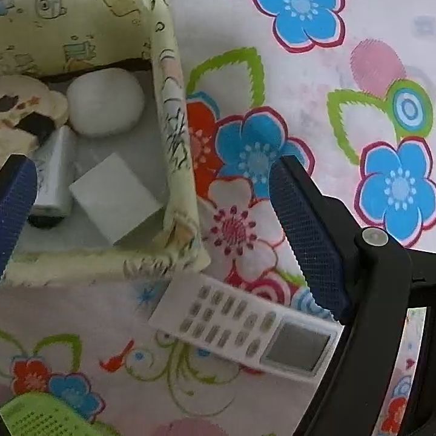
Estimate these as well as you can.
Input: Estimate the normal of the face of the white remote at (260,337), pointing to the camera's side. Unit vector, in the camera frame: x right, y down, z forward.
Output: x=0.06, y=-0.08, z=-1.00
